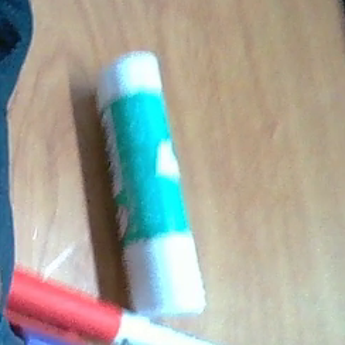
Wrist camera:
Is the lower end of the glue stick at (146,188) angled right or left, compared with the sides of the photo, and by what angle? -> 10° right
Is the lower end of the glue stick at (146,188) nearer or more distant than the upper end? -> nearer
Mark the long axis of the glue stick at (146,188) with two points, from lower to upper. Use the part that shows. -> (167,316) and (123,55)
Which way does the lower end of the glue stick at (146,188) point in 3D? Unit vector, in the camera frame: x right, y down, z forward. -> [0.19, 0.93, -0.33]
